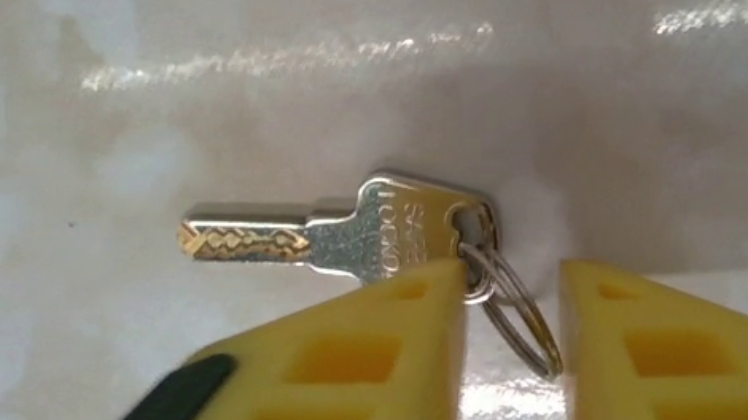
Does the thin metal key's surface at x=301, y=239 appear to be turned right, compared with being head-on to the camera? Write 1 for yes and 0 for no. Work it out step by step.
Normal (right, down, forward): [-0.26, 0.45, -0.86]
Result: 0

